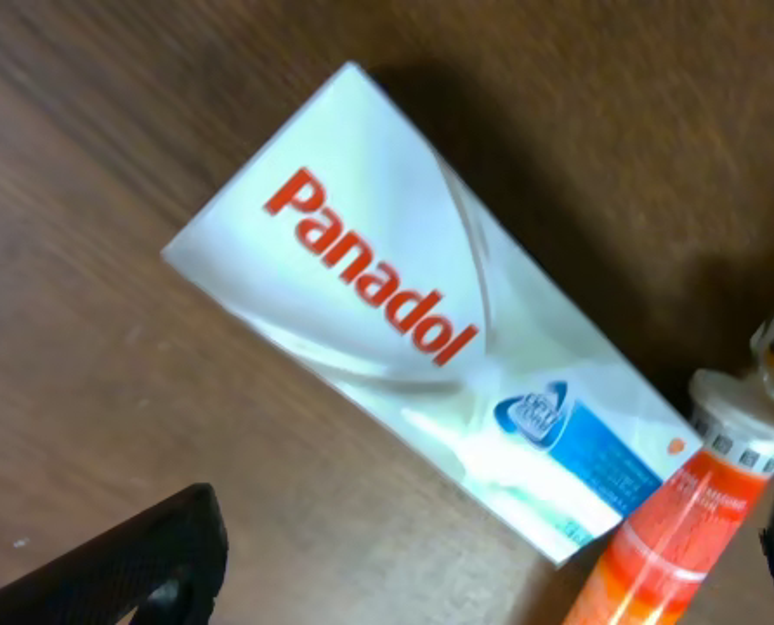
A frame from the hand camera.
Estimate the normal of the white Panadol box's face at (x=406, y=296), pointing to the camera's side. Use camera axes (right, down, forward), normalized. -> (-0.02, 0.30, -0.95)
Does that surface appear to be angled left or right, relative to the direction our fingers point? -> right
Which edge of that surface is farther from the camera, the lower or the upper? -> lower
